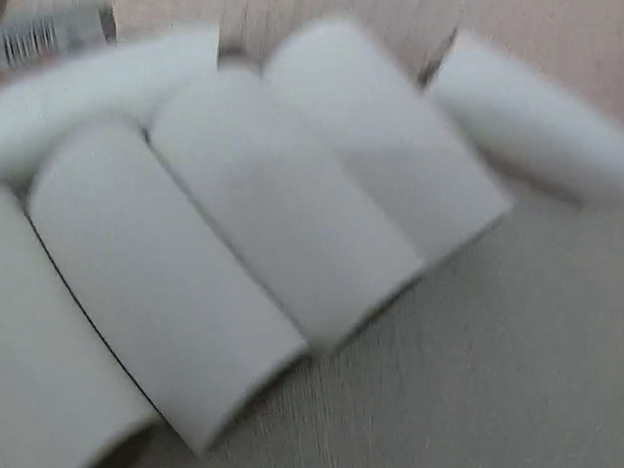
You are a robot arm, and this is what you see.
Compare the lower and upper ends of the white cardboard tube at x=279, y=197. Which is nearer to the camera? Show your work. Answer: Ends: lower x=379, y=309; upper x=184, y=88
Axis, upper to lower (right, down, forward): [0.65, 0.72, -0.23]
Result: The lower end.
